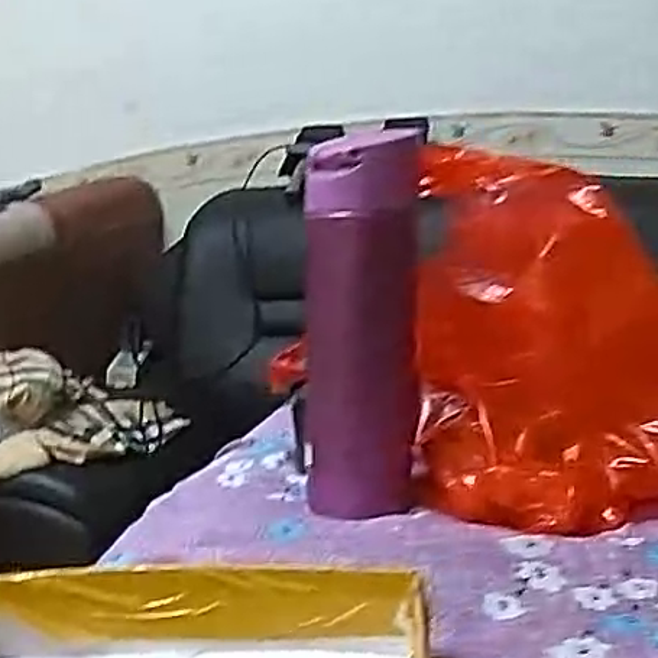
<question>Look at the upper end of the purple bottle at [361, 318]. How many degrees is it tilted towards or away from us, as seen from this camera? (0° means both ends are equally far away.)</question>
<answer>Towards us by 6 degrees.</answer>
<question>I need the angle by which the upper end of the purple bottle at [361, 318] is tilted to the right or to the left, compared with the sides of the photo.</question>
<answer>0 degrees.</answer>
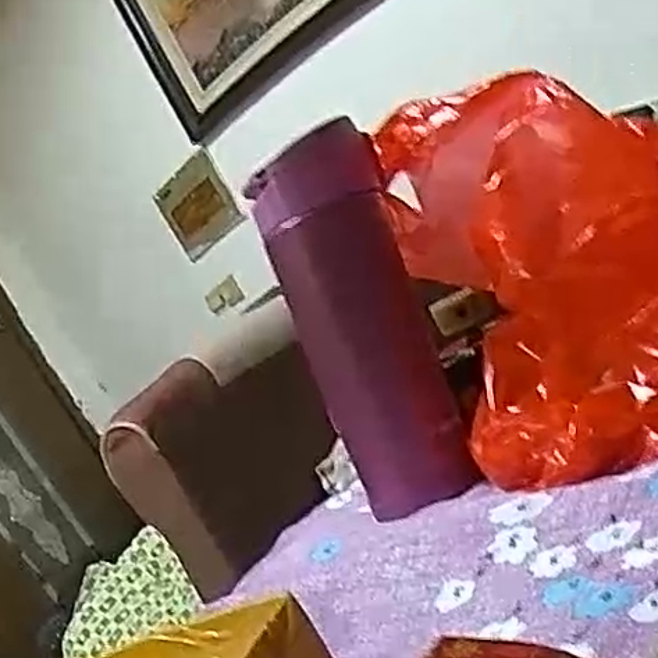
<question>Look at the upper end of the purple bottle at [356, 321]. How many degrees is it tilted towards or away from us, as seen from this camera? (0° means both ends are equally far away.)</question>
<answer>Away from us by 2 degrees.</answer>
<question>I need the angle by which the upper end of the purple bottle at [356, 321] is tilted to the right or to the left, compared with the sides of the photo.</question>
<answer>To the left by 22 degrees.</answer>
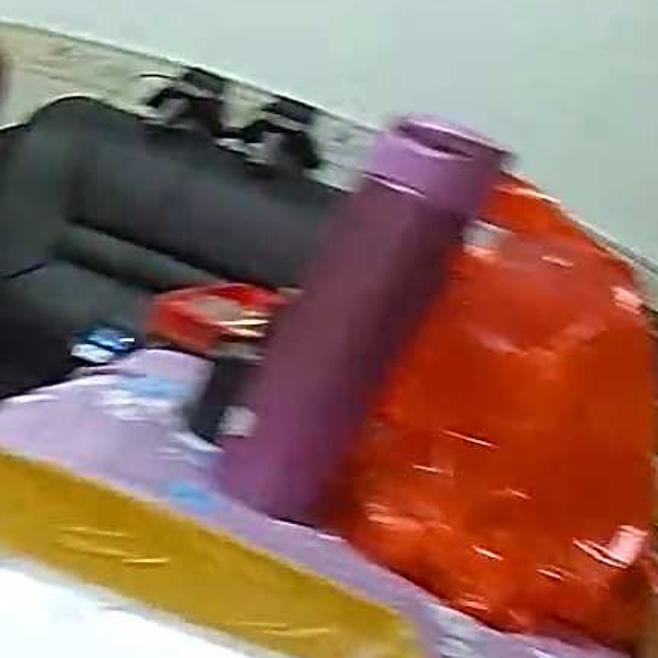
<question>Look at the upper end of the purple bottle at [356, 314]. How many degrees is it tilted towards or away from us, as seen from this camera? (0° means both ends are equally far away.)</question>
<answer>Towards us by 1 degree.</answer>
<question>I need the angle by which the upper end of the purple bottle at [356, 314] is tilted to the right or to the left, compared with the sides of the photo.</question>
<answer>To the right by 28 degrees.</answer>
